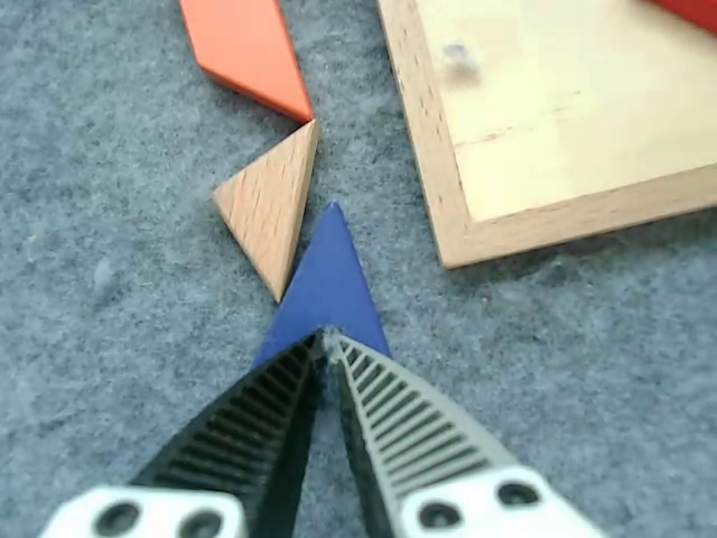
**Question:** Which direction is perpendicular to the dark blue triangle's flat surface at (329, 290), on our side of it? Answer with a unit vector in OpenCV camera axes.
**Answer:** [-0.11, -0.08, -0.99]

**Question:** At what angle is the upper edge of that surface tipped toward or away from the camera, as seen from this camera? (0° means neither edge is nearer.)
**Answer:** 2° away from the camera.

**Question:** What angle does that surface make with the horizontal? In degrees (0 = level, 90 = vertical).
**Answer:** 2°.

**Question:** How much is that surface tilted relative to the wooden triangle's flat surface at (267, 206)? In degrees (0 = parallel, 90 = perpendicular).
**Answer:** 2°.

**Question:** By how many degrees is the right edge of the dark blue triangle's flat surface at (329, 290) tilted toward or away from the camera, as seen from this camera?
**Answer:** 10° toward the camera.

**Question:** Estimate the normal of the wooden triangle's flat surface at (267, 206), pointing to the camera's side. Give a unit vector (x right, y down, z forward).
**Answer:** [-0.11, -0.05, -0.99]

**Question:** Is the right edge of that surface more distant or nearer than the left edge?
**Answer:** Nearer.

